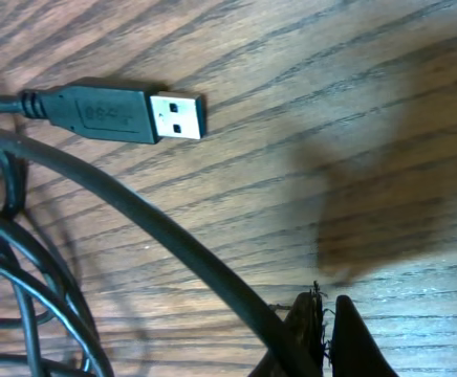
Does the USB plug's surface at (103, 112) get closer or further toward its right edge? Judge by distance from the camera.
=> closer
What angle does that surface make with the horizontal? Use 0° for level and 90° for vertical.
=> 4 degrees
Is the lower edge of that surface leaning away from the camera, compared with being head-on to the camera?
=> yes
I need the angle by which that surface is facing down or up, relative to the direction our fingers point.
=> 0 degrees
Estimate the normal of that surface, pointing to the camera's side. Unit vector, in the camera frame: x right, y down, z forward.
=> x=-0.46, y=0.41, z=-0.78
